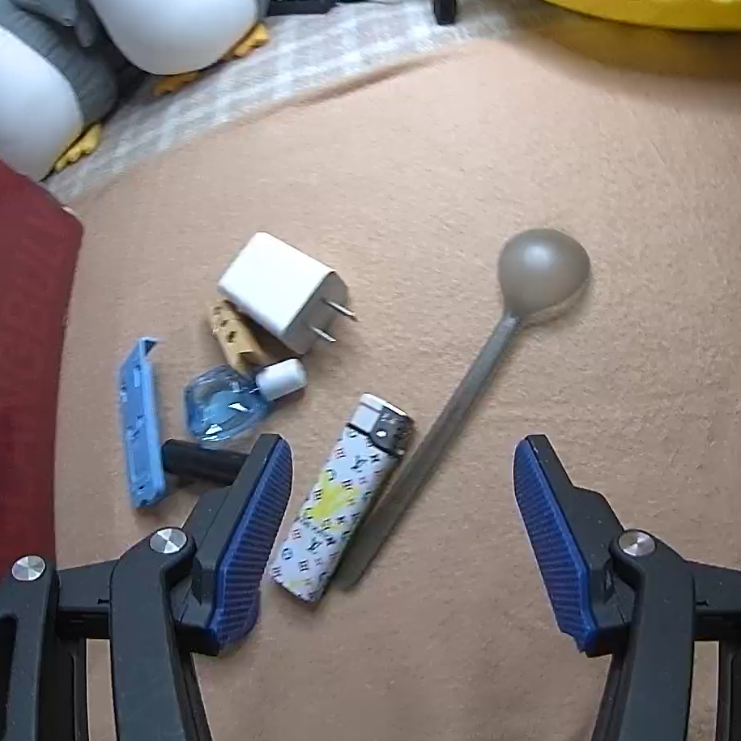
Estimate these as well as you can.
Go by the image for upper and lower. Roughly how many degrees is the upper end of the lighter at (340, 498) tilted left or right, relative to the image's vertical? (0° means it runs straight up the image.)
29° right
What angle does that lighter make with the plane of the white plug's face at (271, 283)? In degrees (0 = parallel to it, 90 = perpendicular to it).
0°
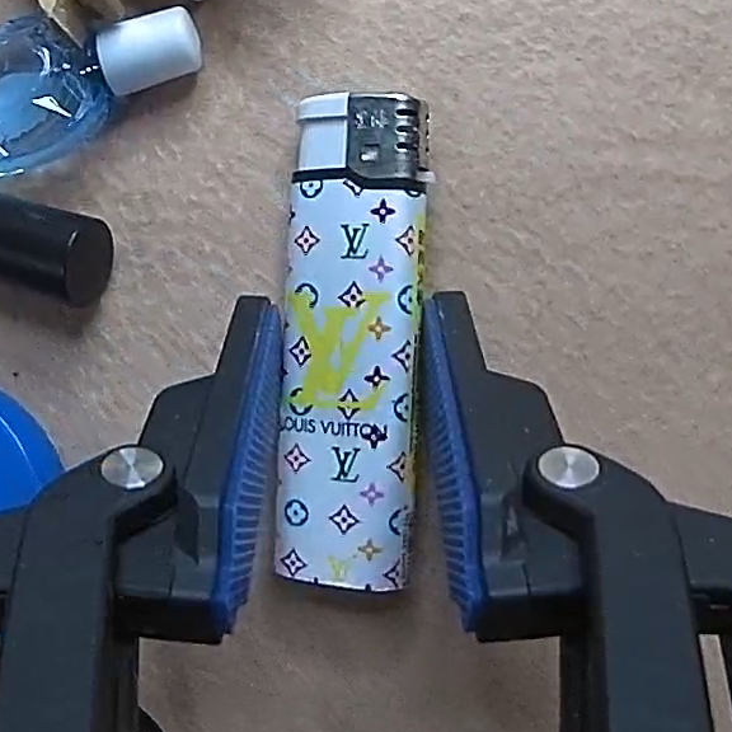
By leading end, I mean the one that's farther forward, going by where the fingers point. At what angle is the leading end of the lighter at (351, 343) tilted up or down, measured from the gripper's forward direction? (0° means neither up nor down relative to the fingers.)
59° up
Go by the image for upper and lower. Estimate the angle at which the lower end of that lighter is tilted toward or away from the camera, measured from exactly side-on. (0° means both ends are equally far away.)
1° away from the camera
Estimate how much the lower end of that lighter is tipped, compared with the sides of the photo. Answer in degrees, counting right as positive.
-2
